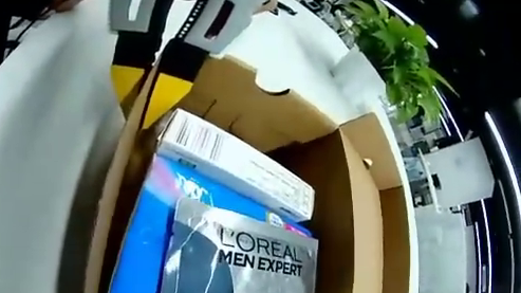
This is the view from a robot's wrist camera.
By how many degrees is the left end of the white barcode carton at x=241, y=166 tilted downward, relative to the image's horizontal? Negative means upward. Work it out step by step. Ends: left x=164, y=128; right x=314, y=212
Result: -29
